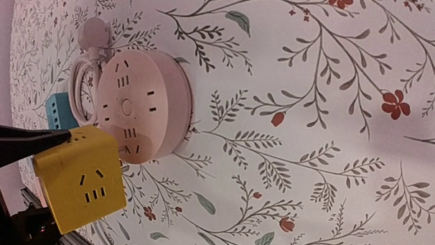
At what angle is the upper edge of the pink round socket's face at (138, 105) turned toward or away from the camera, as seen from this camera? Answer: 7 degrees toward
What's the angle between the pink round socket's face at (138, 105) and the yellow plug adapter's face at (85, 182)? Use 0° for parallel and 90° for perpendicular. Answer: 79 degrees
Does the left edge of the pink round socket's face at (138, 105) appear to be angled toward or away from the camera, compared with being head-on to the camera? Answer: away
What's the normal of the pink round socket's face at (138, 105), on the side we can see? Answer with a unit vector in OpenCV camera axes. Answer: [-0.52, 0.11, -0.85]
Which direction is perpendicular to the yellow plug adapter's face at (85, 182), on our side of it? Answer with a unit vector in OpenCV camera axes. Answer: [0.74, 0.19, -0.65]
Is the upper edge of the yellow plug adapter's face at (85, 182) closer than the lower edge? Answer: yes
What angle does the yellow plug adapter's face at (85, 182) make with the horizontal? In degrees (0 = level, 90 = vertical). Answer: 79 degrees
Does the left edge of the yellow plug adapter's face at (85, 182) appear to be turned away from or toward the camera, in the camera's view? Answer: toward
